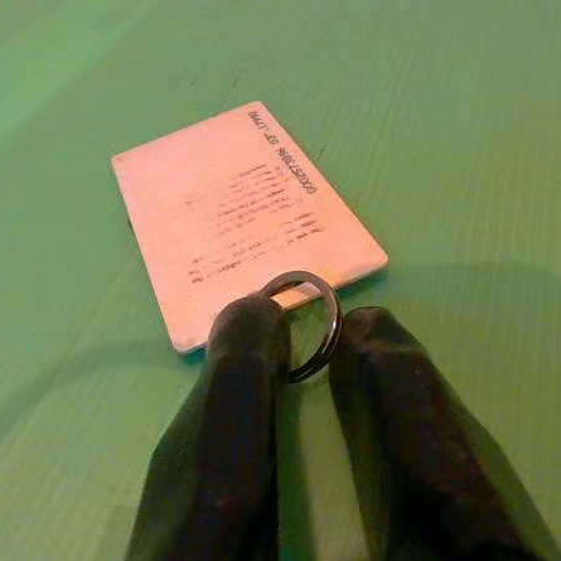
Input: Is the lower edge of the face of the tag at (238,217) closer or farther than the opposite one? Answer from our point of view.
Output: closer
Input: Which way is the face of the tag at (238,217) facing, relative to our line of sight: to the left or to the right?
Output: left
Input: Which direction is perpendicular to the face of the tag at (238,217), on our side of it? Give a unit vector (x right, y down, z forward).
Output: (-0.17, -0.62, -0.76)
